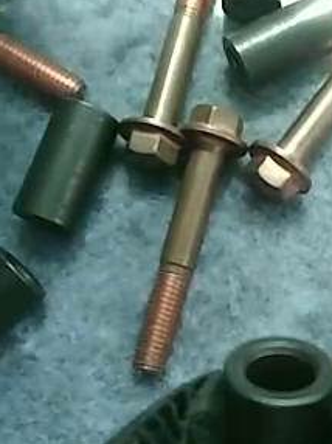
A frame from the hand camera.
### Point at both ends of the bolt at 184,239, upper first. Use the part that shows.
222,106 and 145,372

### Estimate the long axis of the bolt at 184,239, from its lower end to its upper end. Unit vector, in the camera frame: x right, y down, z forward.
(0.28, -0.95, 0.15)

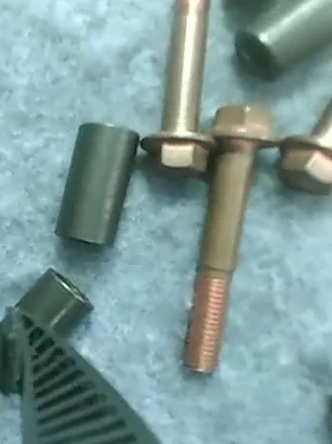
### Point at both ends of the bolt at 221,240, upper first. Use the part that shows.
246,104 and 197,372

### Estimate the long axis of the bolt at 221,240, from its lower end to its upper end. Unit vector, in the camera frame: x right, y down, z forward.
(0.16, -0.99, -0.01)

